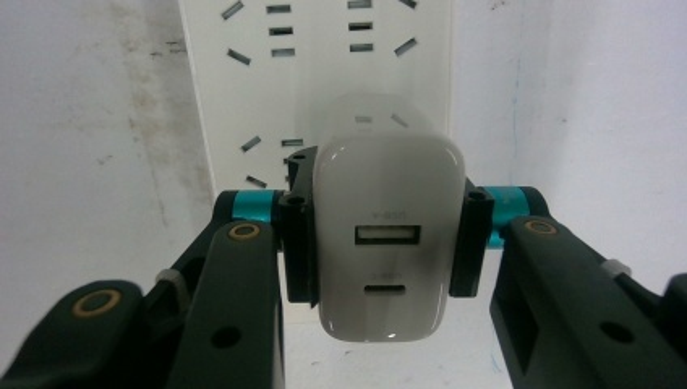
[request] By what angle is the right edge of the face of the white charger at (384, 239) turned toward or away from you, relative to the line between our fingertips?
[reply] 0 deg
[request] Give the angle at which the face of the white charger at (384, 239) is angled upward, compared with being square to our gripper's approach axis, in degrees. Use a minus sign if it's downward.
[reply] -5
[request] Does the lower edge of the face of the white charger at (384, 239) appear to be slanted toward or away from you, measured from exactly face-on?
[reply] Away
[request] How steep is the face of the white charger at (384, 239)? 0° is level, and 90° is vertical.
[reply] 4 deg
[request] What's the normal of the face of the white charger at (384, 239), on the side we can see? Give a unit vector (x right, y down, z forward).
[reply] [0.01, 0.39, -0.92]
